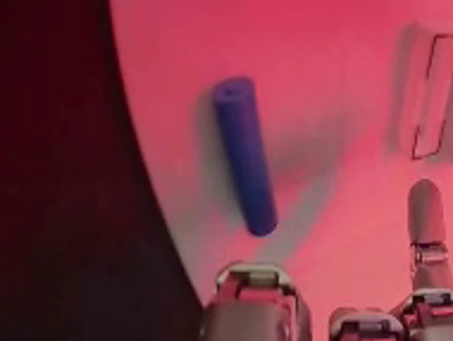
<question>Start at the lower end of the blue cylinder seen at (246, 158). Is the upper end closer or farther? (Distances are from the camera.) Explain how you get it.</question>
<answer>Ends: upper (230, 79); lower (266, 234)
Axis, lower to upper (right, down, forward): [-0.30, -0.78, -0.55]
Result: closer</answer>
